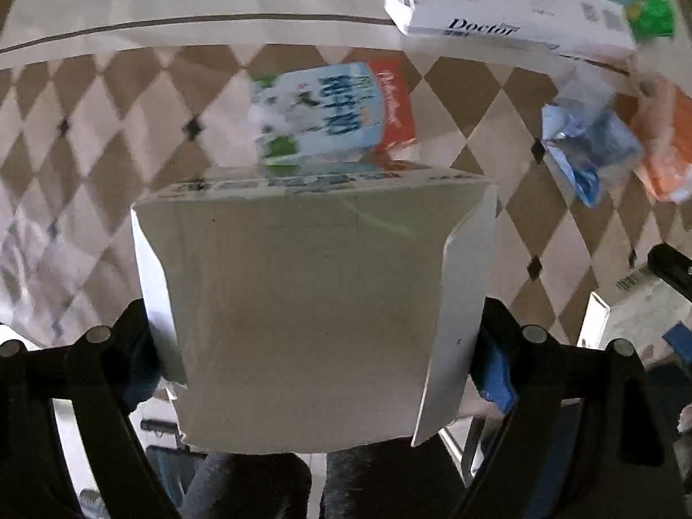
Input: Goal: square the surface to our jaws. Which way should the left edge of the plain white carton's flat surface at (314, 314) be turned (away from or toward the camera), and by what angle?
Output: 0 degrees.
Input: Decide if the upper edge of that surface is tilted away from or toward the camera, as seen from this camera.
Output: Toward the camera.
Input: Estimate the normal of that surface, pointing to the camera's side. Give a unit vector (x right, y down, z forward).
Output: [0.09, 0.32, -0.94]
